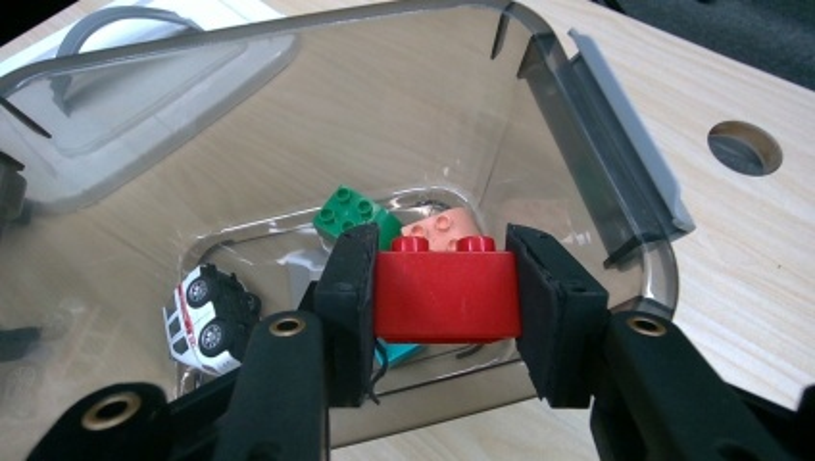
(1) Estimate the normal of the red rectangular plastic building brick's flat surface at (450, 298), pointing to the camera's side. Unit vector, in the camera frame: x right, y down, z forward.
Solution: x=0.01, y=-0.35, z=-0.94
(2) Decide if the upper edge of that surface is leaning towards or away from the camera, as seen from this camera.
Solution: away
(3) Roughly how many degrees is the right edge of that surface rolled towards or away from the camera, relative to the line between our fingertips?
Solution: 0 degrees
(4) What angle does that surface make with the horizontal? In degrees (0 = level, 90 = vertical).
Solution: 6 degrees
